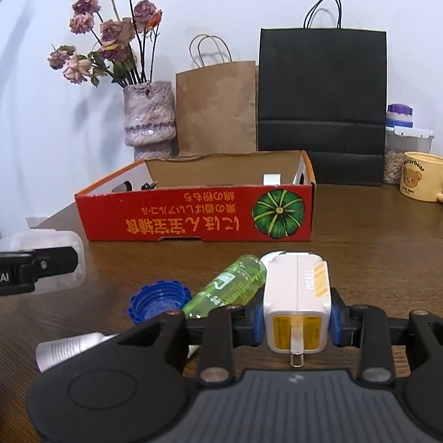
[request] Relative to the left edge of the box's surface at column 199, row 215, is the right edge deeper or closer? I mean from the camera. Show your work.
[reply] Normal (right, down, forward): x=-0.21, y=0.46, z=-0.86
Result: closer
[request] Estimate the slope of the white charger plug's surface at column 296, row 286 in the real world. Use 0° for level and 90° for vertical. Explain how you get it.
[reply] Normal (right, down, forward): x=-0.13, y=-0.85, z=-0.50
Up: x=-0.11, y=-0.91, z=-0.39
Result: 7 deg
